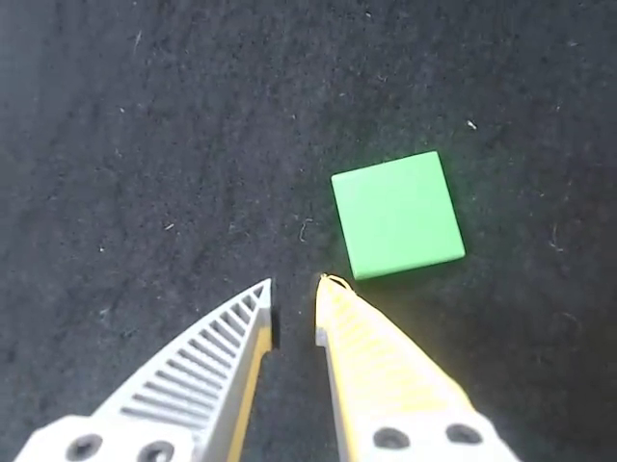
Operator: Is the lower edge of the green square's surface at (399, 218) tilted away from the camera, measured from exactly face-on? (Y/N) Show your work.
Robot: Normal (right, down, forward): (-0.13, -0.17, -0.98)
Result: N
